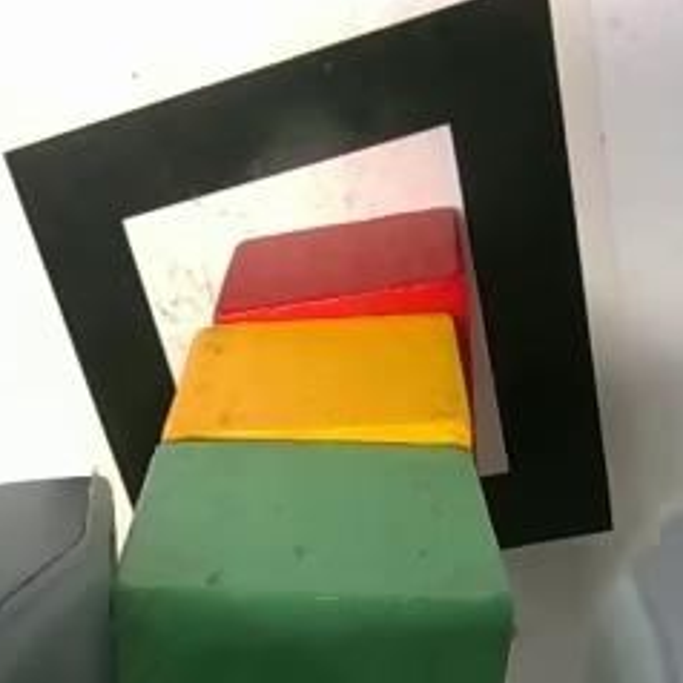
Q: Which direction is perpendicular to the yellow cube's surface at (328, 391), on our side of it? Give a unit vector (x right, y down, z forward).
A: [-0.02, -0.93, -0.36]
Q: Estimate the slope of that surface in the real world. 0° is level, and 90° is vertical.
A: 90 deg
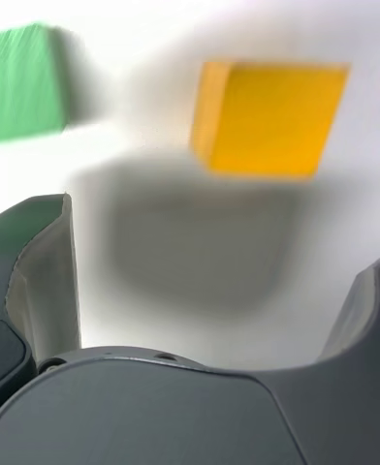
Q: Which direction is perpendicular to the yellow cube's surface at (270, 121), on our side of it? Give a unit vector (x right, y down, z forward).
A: [0.18, 0.45, -0.87]
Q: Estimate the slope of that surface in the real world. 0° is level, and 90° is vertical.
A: 0 deg
